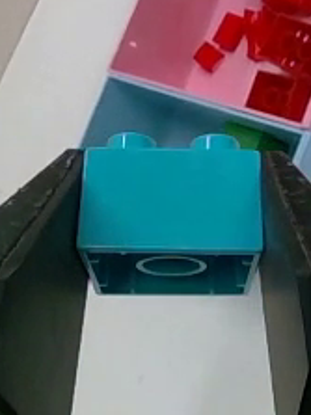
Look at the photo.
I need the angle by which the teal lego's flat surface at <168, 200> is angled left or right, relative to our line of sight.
1° right
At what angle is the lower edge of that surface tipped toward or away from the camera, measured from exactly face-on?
14° toward
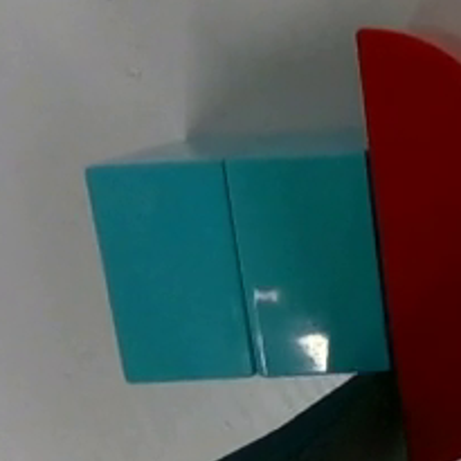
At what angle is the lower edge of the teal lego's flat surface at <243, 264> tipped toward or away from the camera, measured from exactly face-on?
14° away
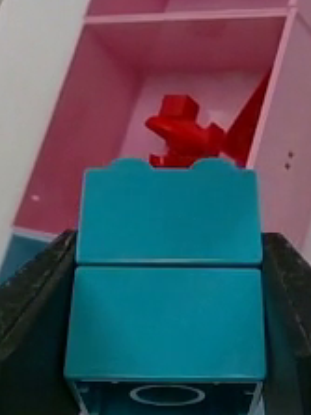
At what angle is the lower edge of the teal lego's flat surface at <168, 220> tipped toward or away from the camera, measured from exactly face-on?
27° toward
